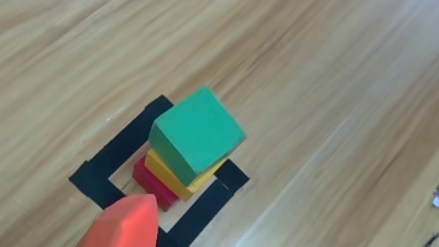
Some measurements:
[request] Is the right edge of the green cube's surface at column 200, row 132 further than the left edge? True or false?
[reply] True
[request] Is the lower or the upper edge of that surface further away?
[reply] The upper edge
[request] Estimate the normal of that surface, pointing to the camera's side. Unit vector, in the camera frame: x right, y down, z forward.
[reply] x=0.23, y=-0.32, z=-0.92
